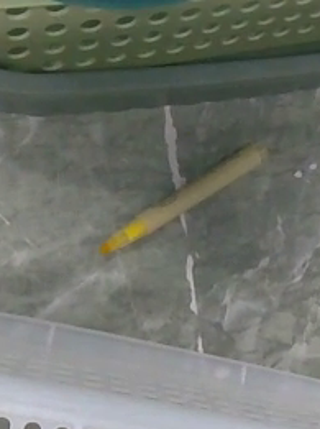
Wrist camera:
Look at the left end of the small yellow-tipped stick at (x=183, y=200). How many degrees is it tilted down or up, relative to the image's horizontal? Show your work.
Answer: Ends: left (x=100, y=252); right (x=266, y=149)
Result: down by 32°
